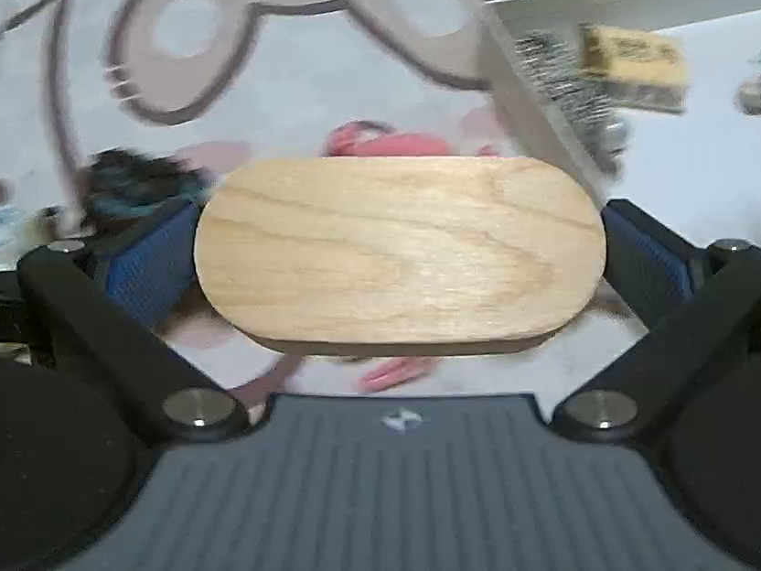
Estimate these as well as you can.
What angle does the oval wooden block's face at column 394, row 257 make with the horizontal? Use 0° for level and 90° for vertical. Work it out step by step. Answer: Normal (right, down, forward): (-0.03, -0.45, -0.89)
Up: (0.12, -0.49, -0.86)
Result: 9°.
